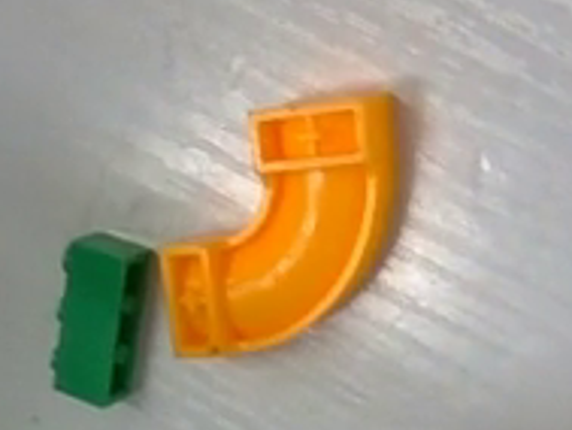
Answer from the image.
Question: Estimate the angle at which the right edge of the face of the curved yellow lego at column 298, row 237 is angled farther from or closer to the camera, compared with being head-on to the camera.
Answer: 24 degrees closer.

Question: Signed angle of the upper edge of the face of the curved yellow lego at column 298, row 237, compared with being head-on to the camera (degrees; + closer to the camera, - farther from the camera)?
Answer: 8

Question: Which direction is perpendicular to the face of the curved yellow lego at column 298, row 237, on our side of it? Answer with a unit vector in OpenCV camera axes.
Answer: [-0.41, 0.12, -0.90]

